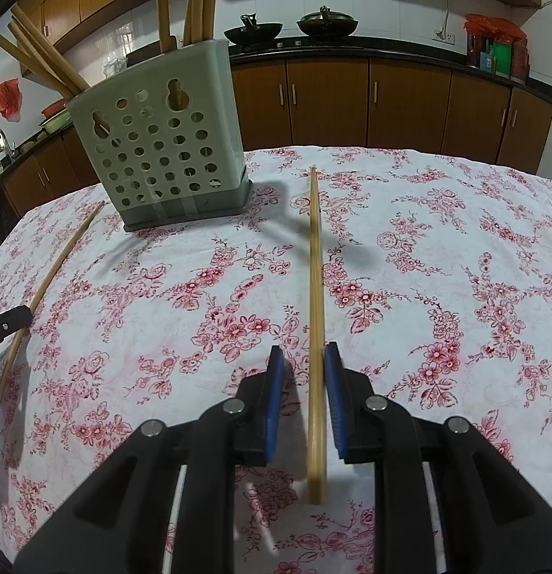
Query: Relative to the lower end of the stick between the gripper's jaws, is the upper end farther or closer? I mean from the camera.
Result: farther
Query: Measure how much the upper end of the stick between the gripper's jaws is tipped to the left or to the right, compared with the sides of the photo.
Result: 0°
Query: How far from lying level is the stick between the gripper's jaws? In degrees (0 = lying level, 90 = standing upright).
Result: 1°
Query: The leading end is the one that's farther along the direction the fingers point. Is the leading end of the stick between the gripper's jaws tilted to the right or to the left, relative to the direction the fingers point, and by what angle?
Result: right by 1°
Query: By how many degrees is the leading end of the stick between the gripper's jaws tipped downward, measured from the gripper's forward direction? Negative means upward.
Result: -35
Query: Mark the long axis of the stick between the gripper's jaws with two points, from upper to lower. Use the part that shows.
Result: <313, 166> and <315, 504>
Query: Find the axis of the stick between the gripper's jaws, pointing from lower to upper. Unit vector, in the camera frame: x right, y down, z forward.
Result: x=0.09, y=-0.76, z=0.65
